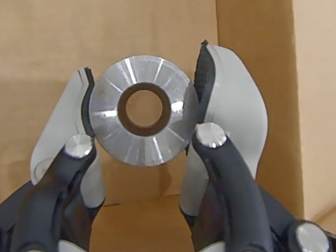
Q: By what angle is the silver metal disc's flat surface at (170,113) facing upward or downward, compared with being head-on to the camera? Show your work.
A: Normal (right, down, forward): (0.11, -0.01, -0.99)
Result: 3° up
